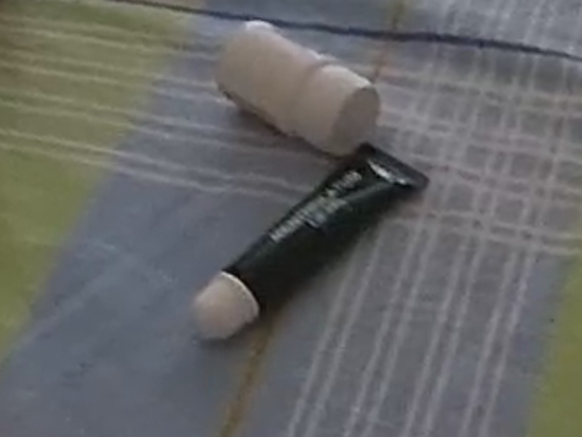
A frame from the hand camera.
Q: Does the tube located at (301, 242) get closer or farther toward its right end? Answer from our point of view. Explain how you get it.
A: Ends: right (405, 153); left (197, 332)
Axis, left to right (right, down, forward): [0.67, -0.56, 0.48]
Result: Farther.
